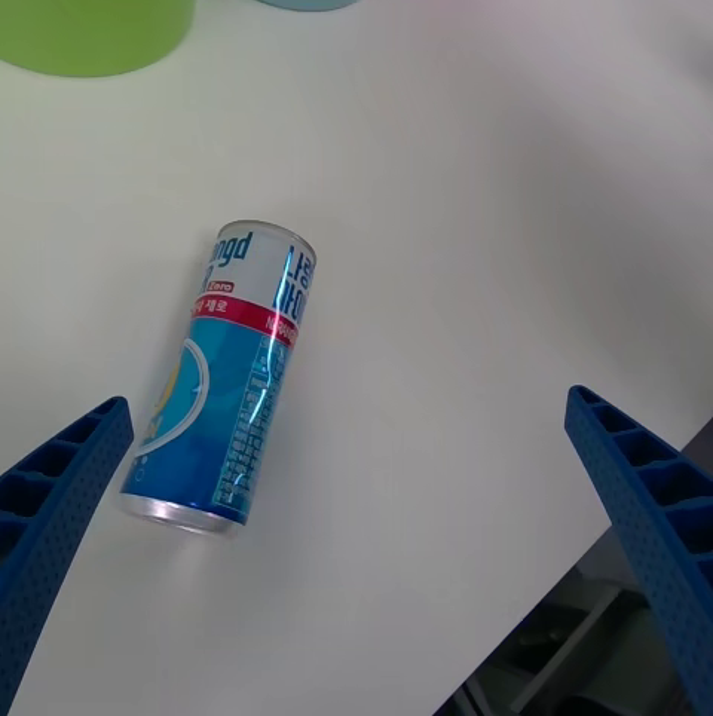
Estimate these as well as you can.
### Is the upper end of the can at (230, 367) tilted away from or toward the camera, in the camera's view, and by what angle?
17° away

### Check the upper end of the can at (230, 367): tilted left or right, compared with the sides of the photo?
right

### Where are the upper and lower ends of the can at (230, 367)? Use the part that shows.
(271, 224) and (183, 528)

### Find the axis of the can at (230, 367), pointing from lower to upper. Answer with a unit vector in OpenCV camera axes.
(0.17, -0.93, 0.33)

